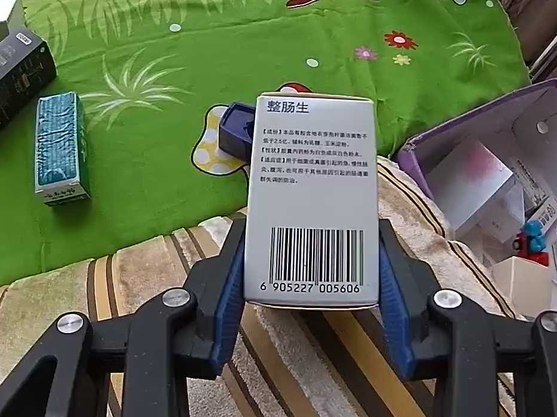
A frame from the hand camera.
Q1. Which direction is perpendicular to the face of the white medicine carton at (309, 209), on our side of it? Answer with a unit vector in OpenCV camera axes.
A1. (-0.02, -0.23, -0.97)

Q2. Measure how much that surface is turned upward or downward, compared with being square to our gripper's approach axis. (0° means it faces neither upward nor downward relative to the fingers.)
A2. 40 degrees up.

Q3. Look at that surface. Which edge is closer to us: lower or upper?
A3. Lower.

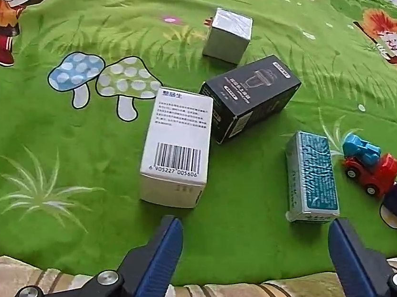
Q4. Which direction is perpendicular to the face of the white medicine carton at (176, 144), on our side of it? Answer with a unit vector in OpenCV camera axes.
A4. (0.18, -0.50, -0.85)

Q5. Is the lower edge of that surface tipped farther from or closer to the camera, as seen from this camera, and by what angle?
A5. 31 degrees closer.

